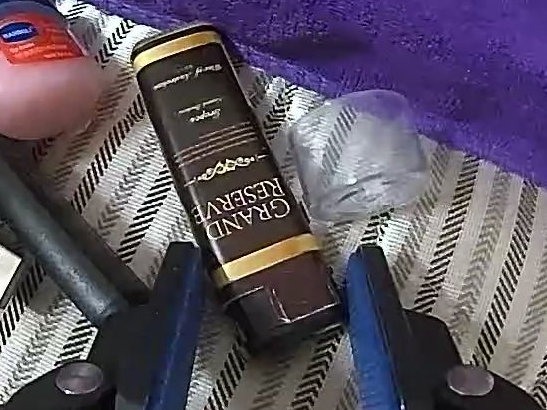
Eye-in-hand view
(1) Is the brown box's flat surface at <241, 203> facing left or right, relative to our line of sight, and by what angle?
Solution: left by 4°
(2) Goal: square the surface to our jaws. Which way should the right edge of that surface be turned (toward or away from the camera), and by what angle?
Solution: turn it away from the camera by 1°
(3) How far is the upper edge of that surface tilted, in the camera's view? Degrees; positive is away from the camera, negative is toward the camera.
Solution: 19
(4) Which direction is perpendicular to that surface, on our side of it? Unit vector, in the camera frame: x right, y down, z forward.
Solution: x=-0.02, y=-0.32, z=-0.95
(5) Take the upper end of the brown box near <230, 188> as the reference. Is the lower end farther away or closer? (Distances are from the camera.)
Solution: closer
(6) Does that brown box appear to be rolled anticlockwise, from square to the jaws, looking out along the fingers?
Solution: yes
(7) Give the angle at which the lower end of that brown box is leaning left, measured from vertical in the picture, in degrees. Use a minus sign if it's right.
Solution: -26
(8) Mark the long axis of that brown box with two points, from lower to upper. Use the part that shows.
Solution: <305, 341> and <158, 34>
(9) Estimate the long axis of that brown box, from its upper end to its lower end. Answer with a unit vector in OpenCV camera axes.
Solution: x=0.43, y=0.85, z=-0.30
